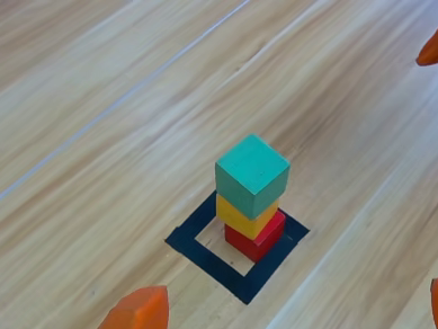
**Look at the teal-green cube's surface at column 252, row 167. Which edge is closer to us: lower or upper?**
The lower edge.

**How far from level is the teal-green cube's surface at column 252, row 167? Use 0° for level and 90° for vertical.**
4°.

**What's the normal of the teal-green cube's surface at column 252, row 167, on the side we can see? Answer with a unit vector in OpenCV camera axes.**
(0.01, -0.53, -0.85)

